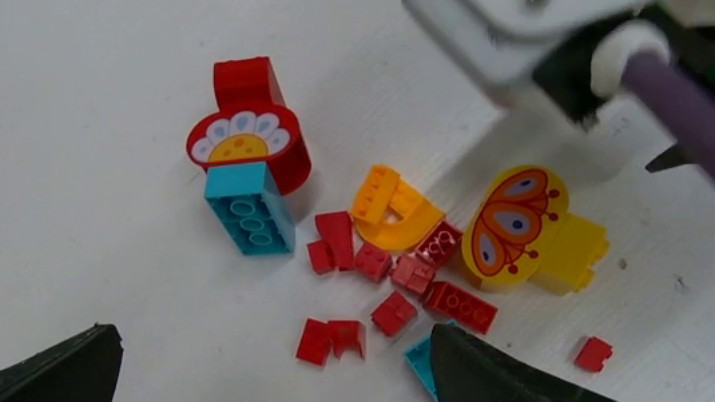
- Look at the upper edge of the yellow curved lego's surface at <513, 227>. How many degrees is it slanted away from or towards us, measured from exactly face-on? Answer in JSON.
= {"direction": "away", "degrees": 14}
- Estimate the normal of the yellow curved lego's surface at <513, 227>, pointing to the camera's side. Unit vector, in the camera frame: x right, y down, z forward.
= x=-0.15, y=-0.30, z=-0.94
